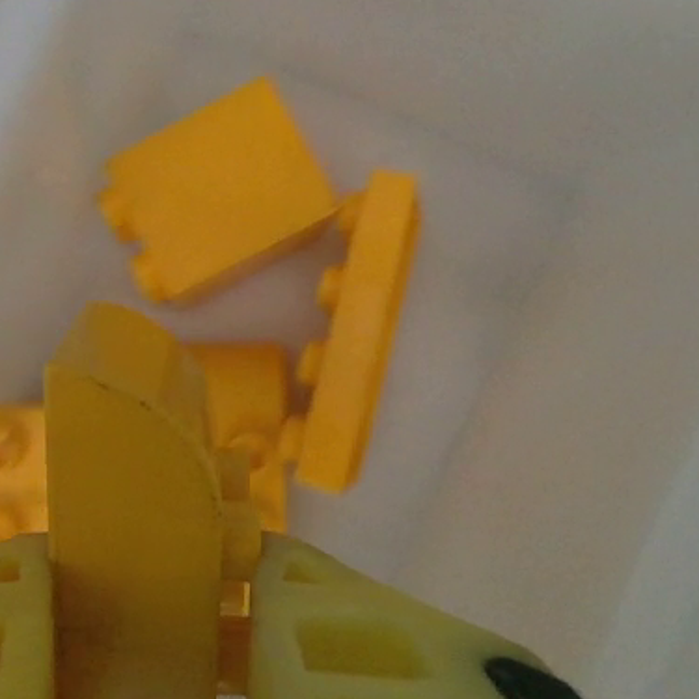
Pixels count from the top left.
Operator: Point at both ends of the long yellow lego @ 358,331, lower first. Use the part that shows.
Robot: 316,487 and 399,172
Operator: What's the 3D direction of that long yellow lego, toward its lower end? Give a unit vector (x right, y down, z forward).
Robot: [-0.25, 0.97, -0.07]
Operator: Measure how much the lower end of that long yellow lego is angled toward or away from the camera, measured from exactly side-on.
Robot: 6° toward the camera
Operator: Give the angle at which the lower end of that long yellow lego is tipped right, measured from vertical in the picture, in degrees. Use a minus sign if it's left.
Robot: -15
